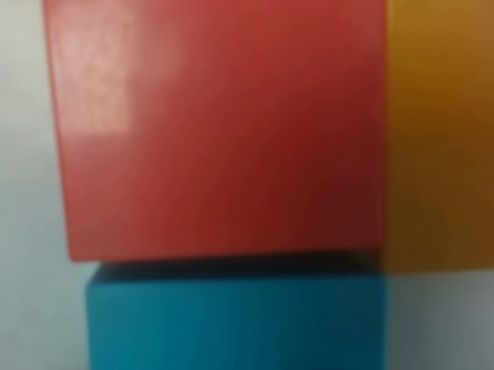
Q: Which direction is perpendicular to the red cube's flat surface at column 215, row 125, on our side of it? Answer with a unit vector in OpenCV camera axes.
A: (0.07, 0.11, -0.99)
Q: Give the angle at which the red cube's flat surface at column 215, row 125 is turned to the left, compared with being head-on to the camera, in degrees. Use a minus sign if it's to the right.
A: -1
